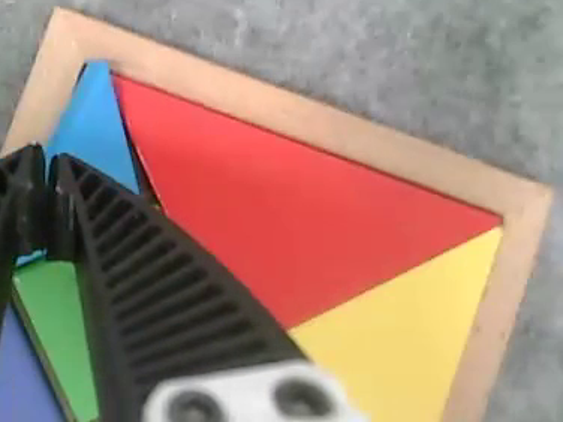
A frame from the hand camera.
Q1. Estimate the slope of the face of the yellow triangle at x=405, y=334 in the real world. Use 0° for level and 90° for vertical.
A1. 1 degree

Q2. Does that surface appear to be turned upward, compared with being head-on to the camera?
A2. no

